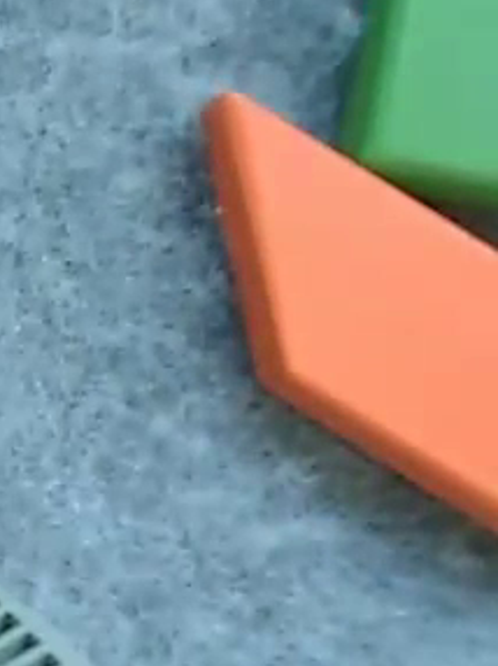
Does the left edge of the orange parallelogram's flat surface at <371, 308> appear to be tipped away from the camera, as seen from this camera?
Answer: nope
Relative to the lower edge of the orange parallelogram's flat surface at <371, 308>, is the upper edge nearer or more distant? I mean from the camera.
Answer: more distant
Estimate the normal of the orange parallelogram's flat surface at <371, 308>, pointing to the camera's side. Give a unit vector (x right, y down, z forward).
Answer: x=0.32, y=-0.15, z=-0.94
